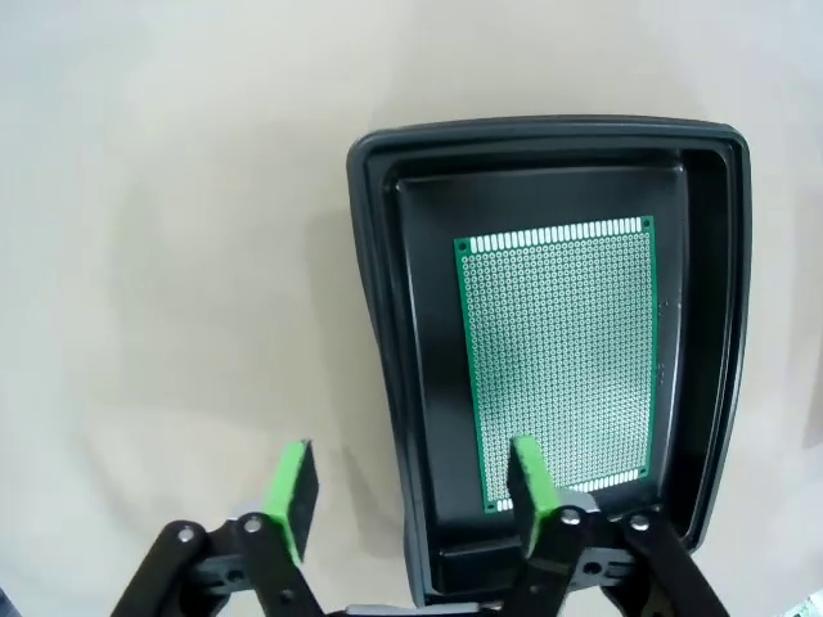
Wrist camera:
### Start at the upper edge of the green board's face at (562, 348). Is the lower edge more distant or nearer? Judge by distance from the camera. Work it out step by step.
Normal (right, down, forward): x=0.05, y=0.24, z=-0.97
Result: more distant

